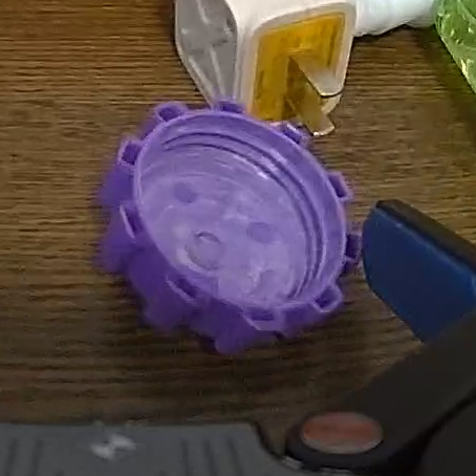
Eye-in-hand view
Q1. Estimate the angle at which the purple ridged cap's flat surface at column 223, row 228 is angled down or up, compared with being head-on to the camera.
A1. 33° up

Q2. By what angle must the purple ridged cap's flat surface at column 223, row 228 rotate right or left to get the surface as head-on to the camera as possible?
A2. turn it 18° left

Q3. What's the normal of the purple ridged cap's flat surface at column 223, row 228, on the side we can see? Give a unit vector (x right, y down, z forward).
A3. [0.28, -0.51, -0.81]

